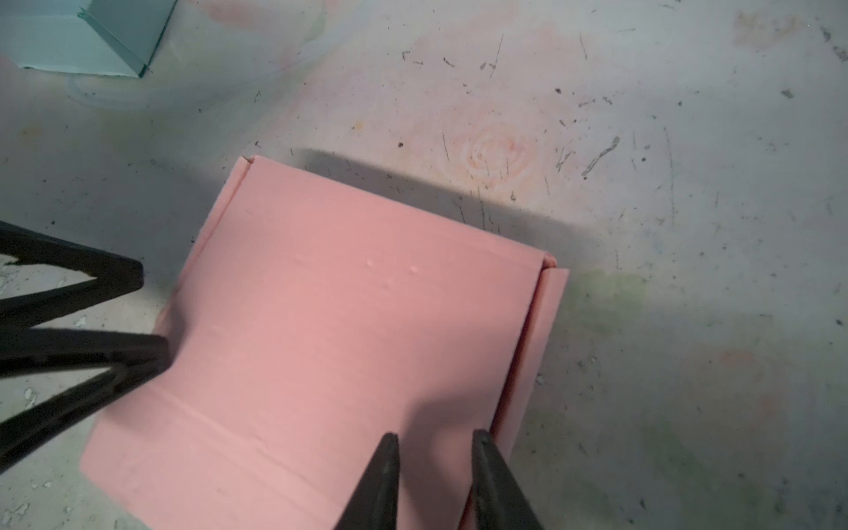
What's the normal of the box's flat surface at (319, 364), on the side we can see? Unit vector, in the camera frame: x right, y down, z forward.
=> (-0.18, -0.33, -0.93)
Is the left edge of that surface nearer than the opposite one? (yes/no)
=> No
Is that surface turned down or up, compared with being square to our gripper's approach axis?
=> Up
